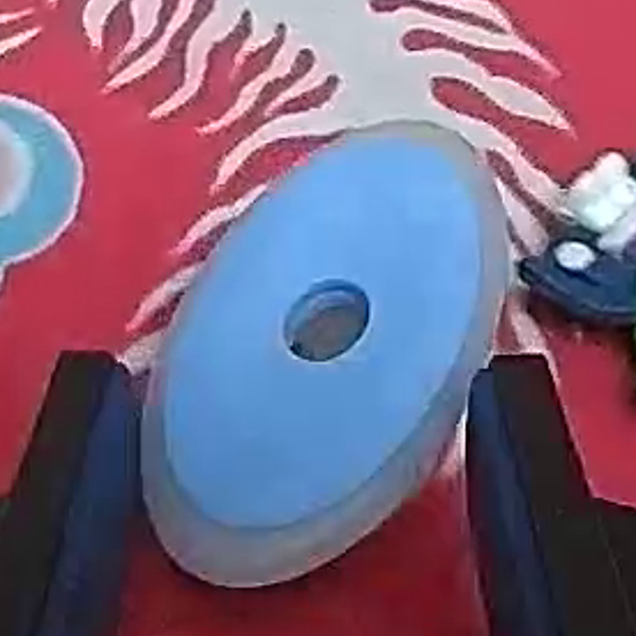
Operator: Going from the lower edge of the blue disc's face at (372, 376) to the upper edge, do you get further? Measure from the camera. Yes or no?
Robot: yes
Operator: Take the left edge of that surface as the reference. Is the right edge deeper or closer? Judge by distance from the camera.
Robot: closer
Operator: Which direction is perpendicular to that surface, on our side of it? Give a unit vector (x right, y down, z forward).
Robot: (-0.39, -0.39, -0.83)
